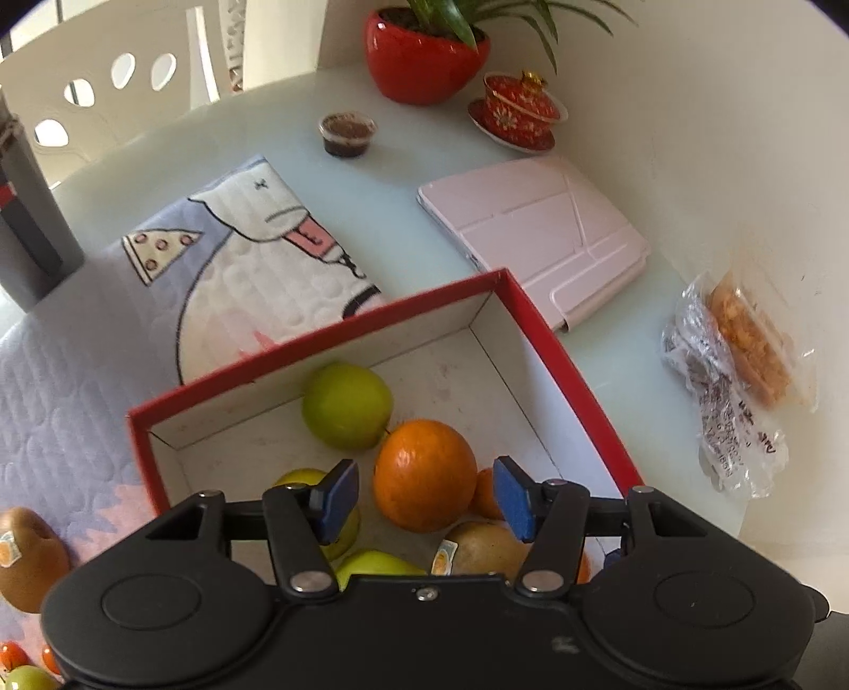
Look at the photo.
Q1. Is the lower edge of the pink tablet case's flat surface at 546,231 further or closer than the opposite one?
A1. closer

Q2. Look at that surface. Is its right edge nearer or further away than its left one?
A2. further away

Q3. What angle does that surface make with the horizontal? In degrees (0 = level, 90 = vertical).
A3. 1°

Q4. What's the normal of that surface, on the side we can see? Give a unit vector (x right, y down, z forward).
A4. (0.25, -0.44, -0.86)

